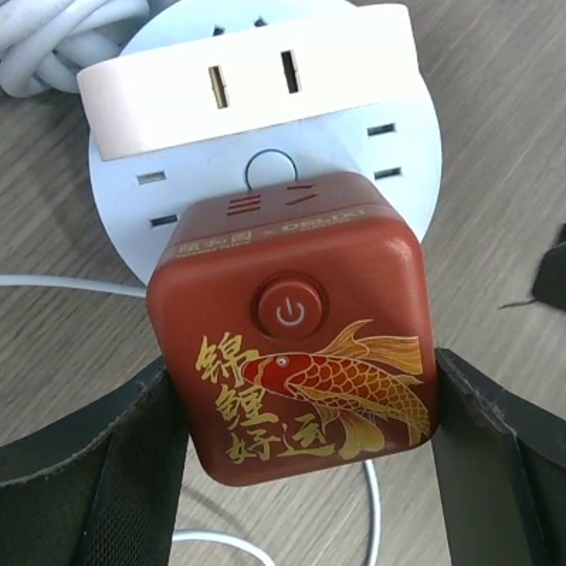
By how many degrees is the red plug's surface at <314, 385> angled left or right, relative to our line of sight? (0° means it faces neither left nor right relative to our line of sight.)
Right by 5°
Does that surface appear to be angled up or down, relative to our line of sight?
Down
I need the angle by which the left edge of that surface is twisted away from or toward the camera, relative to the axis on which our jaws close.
Toward by 5°
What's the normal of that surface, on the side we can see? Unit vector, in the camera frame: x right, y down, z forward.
x=0.02, y=0.34, z=-0.94
